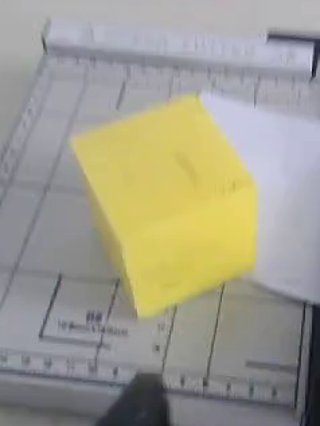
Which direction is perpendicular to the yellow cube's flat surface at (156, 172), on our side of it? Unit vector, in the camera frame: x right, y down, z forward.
[-0.12, -0.59, -0.80]

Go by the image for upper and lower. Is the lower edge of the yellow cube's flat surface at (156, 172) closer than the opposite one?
yes

